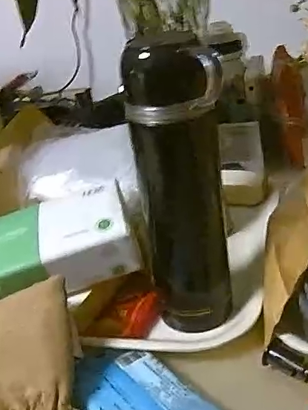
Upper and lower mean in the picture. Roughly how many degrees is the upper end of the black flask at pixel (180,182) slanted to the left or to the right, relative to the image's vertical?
Left by 8 degrees.

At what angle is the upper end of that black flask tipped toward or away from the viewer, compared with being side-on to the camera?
Toward by 31 degrees.

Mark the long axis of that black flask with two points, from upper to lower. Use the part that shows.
(161,33) and (202,331)

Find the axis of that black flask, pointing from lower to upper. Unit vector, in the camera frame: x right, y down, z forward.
(-0.15, -0.85, -0.50)

